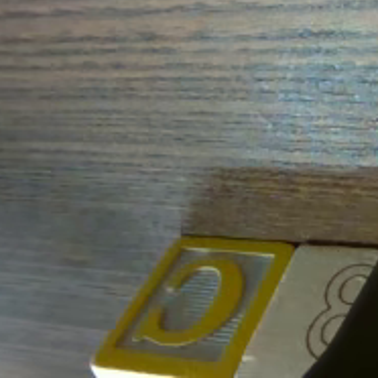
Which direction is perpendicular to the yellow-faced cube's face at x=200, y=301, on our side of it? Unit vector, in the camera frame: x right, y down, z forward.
[-0.39, -0.71, -0.58]
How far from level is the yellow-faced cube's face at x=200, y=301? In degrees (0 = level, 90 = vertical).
88 deg
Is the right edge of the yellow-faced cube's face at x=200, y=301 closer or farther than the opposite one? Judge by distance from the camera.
closer
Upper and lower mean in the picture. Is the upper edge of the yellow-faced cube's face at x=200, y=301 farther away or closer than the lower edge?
farther away
